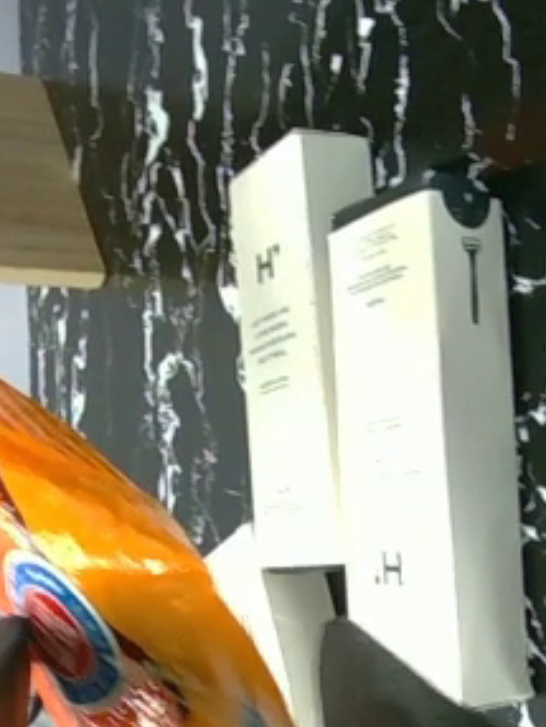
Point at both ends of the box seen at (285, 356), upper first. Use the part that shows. (274, 133) and (294, 566)
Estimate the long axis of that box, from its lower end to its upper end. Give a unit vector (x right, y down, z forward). (-0.05, -0.99, 0.15)
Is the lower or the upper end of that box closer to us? the lower end
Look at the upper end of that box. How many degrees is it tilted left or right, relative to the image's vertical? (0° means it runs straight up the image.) 3° left
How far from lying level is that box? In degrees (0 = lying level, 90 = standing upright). 0°
